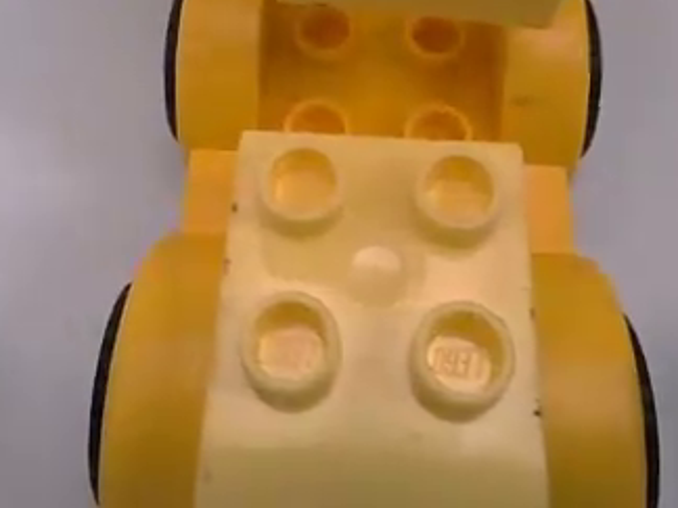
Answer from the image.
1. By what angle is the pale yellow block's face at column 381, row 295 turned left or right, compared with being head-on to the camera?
right by 2 deg
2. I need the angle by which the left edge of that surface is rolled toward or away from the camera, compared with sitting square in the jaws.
away by 1 deg
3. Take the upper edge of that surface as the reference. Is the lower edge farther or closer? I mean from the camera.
closer
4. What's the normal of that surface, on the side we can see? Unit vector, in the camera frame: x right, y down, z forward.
[-0.01, -0.32, -0.95]
